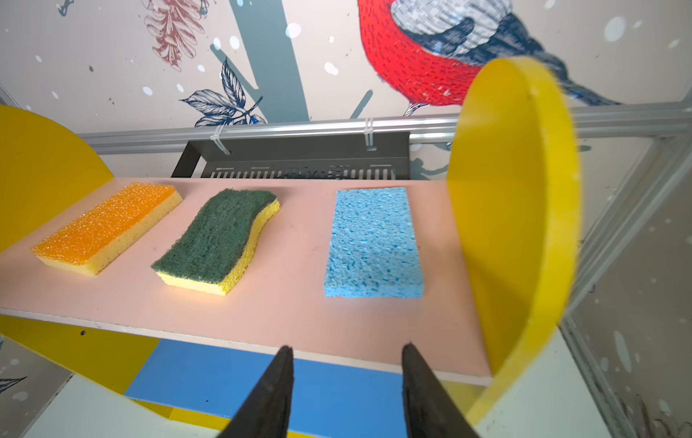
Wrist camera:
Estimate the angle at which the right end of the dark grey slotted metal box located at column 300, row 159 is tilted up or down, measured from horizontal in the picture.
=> 1 degree up
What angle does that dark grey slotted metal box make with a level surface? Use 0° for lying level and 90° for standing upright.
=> 0 degrees
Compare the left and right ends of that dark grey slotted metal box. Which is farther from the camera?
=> The left end
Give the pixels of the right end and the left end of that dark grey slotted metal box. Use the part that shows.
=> column 410, row 157 and column 170, row 160
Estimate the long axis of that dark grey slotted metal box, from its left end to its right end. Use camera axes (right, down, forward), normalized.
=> x=0.98, y=0.03, z=-0.18
